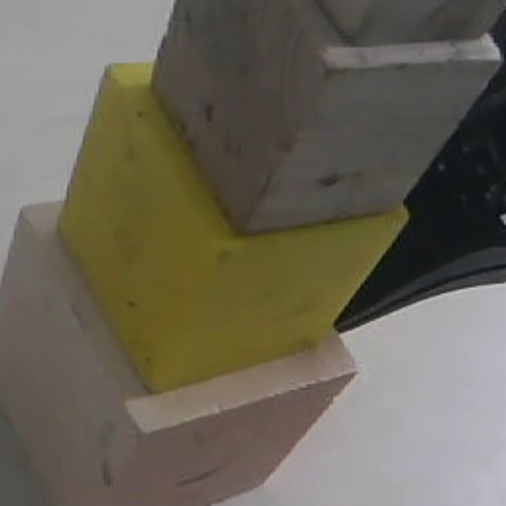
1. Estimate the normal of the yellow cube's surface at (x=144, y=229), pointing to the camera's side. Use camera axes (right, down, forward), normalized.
[-0.83, 0.09, -0.55]
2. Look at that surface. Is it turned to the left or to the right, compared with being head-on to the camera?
left
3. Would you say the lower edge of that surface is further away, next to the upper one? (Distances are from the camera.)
yes
